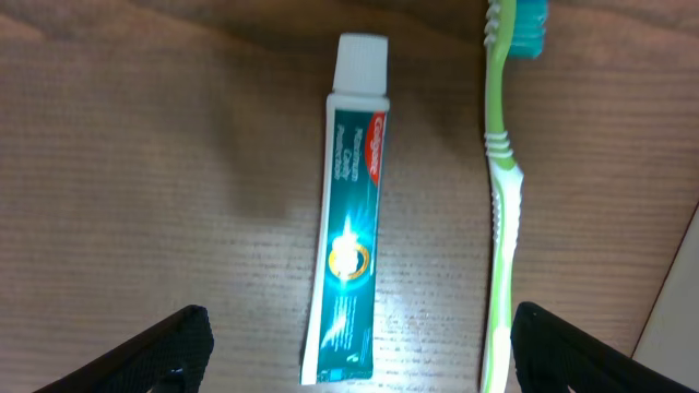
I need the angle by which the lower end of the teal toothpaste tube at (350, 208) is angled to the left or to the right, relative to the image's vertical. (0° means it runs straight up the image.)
5° left

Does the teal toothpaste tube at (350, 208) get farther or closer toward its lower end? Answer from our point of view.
Farther

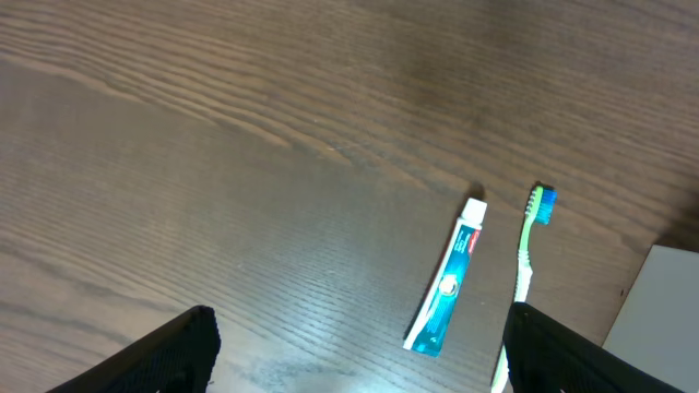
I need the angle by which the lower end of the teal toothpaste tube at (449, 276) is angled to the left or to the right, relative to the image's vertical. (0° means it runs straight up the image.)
20° left

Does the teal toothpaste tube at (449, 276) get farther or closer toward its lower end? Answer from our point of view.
Farther

